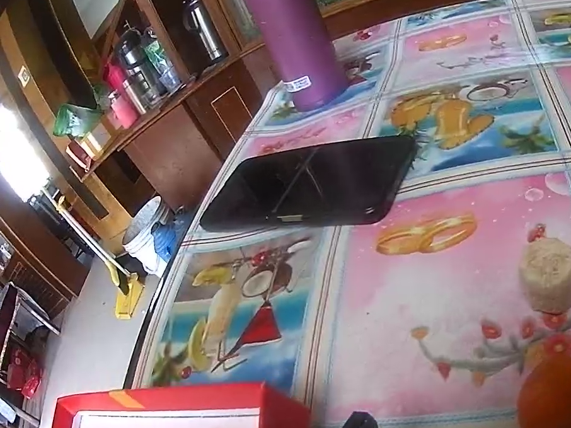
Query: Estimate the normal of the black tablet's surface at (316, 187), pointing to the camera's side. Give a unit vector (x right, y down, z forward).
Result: (-0.50, -0.67, -0.56)
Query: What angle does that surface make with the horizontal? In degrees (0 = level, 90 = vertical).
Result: 4 deg.
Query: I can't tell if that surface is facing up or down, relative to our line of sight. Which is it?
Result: Up.
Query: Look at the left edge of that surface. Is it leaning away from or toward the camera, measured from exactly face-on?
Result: Away.
